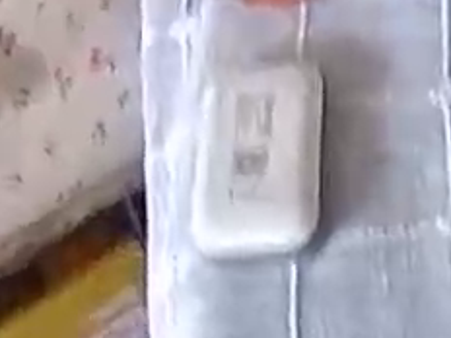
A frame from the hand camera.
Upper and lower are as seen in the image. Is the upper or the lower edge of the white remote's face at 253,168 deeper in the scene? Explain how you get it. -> Normal (right, down, forward): [-0.31, -0.59, -0.75]
Result: Upper
